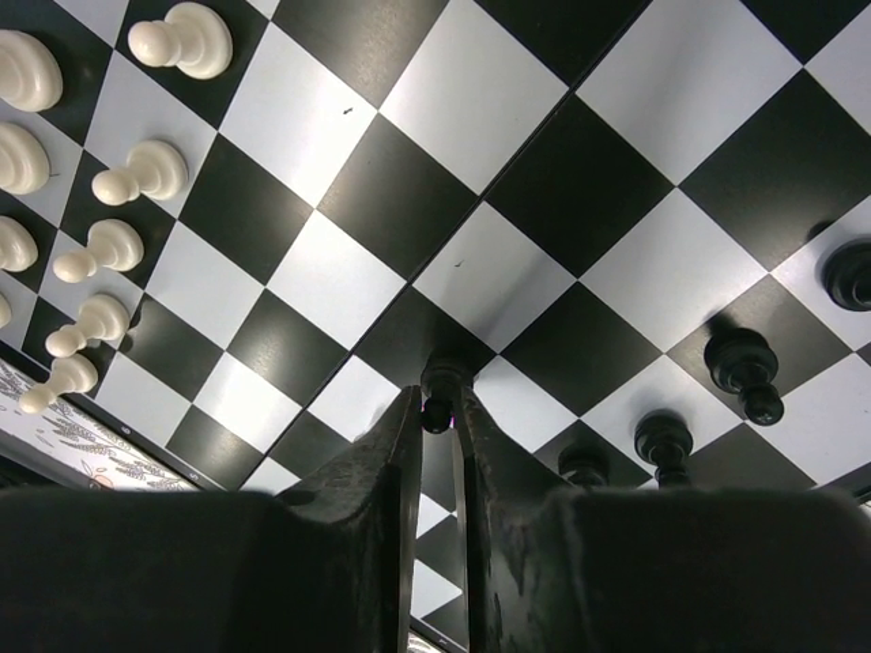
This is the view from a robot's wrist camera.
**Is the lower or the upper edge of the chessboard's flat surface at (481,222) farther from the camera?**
lower

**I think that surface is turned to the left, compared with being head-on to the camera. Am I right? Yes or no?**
yes

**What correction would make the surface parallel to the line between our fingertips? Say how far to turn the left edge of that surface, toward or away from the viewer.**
turn it toward the viewer by 12°

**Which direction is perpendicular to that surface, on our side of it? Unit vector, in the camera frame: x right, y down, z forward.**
[-0.22, 0.48, -0.85]

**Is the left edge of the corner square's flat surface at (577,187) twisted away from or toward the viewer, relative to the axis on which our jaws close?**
away

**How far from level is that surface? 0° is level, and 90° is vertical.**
1°

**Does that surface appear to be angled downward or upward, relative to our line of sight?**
down

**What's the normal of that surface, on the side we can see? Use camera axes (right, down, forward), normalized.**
[-0.22, 0.47, -0.86]

